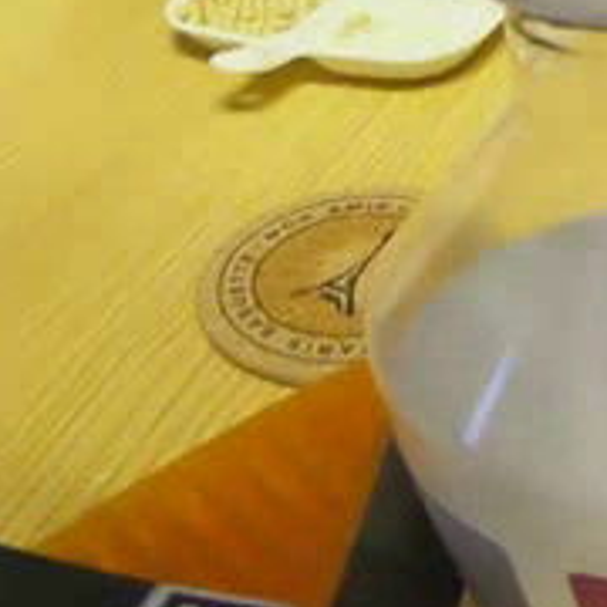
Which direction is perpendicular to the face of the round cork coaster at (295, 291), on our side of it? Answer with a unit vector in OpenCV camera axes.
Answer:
[-0.24, -0.70, -0.68]
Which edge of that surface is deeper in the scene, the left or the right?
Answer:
the left edge
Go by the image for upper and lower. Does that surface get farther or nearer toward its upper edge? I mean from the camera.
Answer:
farther
